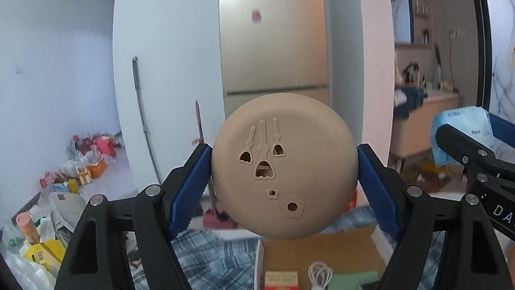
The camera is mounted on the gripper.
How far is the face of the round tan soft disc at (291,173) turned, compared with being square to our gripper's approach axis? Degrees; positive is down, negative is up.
-34

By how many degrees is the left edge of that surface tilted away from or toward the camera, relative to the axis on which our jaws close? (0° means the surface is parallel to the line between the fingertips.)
away by 3 degrees

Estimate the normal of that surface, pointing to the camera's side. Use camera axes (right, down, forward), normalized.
x=-0.16, y=-0.07, z=-0.98

